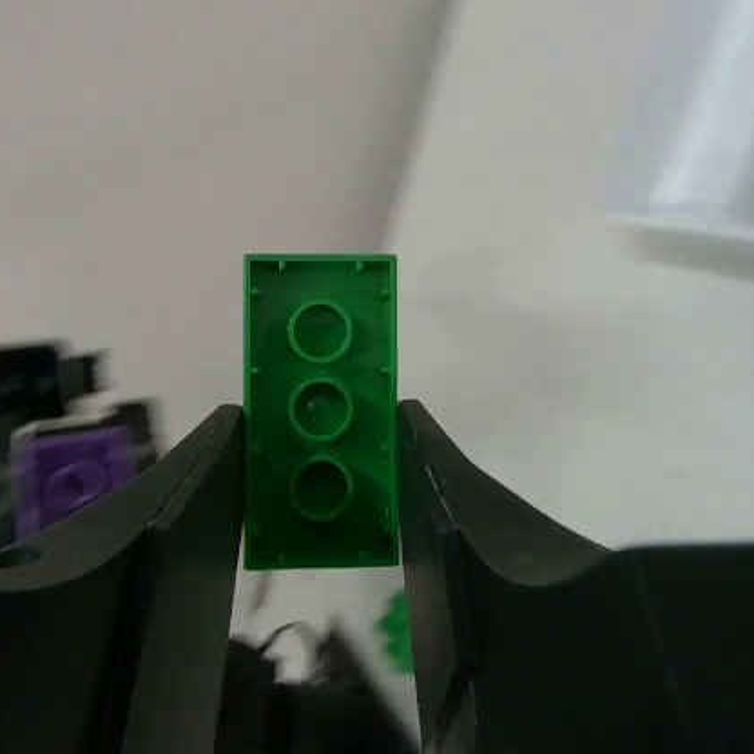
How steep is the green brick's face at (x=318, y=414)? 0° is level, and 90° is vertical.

69°

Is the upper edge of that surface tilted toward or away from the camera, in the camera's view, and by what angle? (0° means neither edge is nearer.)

0°

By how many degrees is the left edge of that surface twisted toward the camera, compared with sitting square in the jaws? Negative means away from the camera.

2

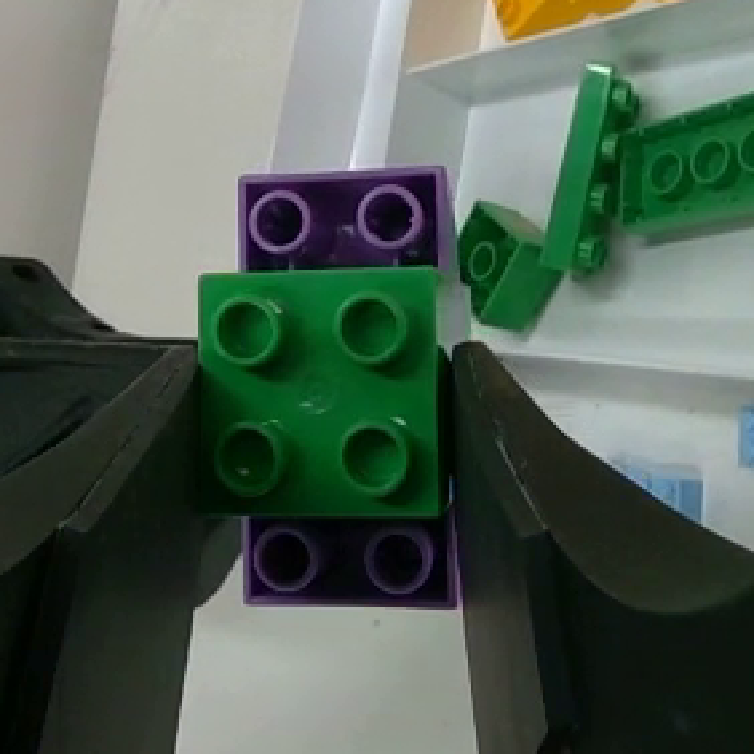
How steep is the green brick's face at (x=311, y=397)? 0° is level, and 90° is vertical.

53°

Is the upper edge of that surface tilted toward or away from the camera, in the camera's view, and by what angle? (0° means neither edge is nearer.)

4° toward

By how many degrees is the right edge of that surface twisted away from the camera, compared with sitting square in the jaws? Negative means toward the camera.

-5

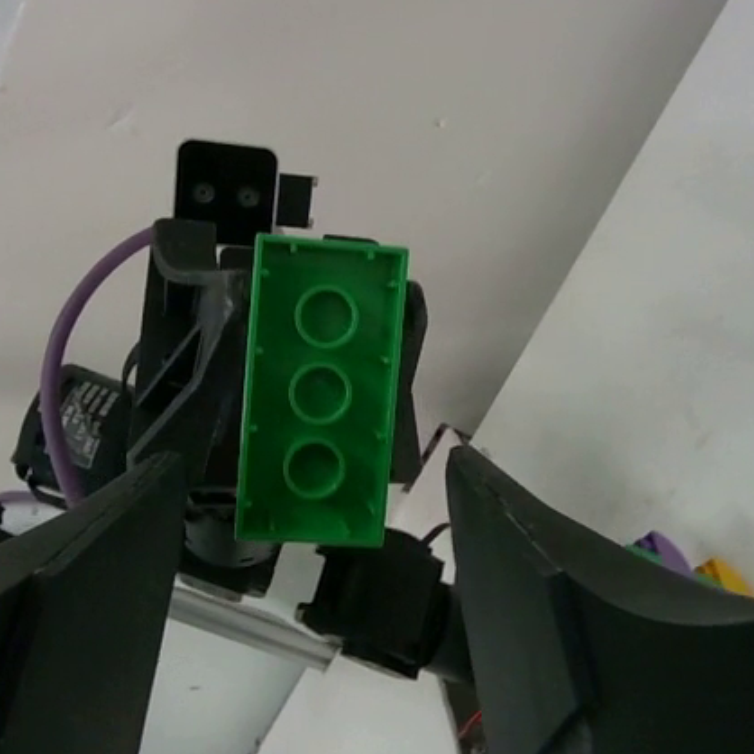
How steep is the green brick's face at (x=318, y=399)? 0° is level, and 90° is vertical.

79°

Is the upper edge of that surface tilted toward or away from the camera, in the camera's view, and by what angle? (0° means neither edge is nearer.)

2° toward

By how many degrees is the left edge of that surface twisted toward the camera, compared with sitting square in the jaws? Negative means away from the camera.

2

